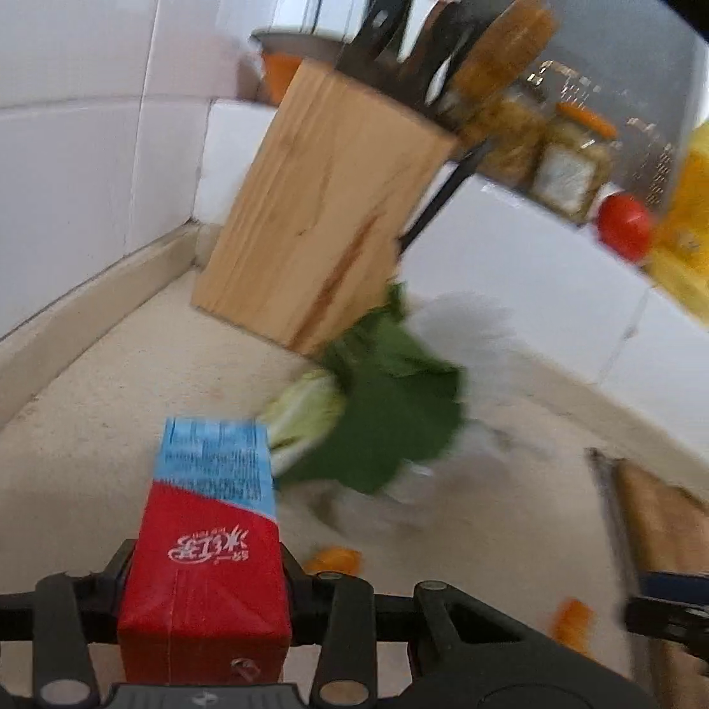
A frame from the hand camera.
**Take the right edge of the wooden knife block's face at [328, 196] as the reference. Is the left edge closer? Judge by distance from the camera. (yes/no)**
no

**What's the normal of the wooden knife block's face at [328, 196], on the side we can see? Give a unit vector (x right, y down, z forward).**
[-0.27, 0.38, -0.89]

